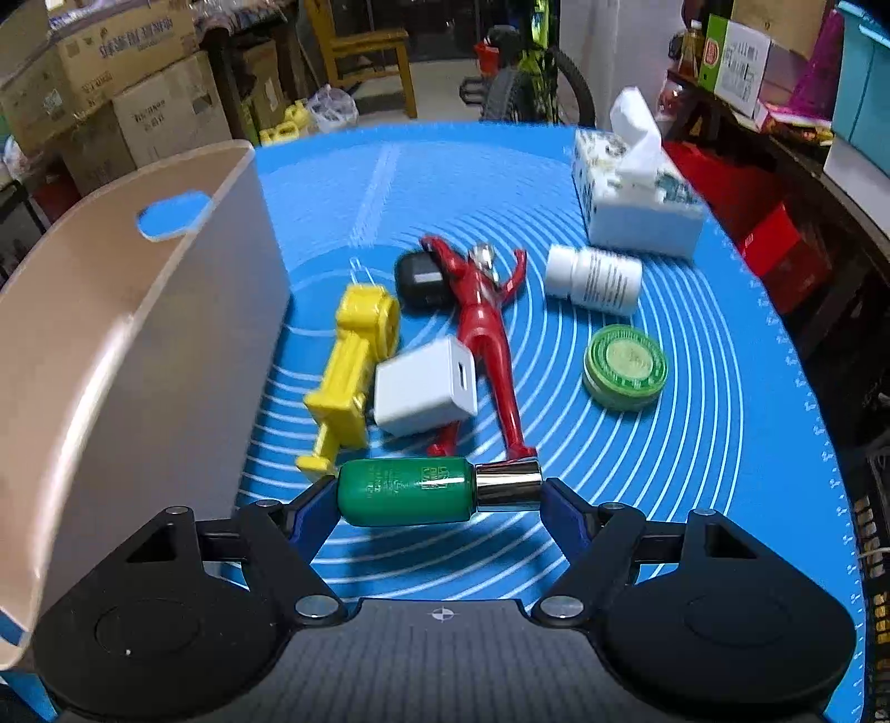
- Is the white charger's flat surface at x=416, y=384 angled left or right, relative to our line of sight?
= left
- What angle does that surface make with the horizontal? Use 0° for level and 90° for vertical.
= 30 degrees
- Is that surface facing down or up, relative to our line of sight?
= up
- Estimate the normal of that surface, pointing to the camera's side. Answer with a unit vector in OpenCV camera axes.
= (-0.53, -0.43, -0.73)
